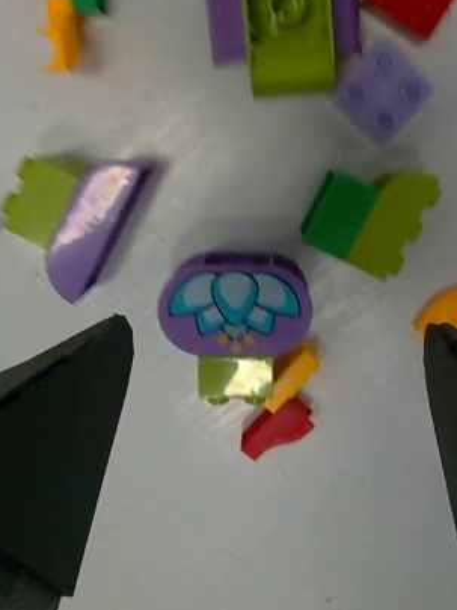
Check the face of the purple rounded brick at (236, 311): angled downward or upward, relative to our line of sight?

down

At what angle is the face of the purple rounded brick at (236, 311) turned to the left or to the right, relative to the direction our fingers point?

right by 5°

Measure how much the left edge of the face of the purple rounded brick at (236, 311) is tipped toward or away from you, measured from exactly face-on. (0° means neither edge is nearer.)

away by 3°

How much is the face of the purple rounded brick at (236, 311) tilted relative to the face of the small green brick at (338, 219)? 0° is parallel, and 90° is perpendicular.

2°

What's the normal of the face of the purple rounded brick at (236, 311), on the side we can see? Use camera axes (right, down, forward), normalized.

x=-0.06, y=0.26, z=-0.96

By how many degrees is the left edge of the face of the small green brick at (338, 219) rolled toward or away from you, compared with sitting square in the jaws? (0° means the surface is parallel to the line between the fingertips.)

toward by 2°

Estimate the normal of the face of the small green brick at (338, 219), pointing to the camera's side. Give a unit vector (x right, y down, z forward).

x=-0.09, y=0.25, z=-0.96

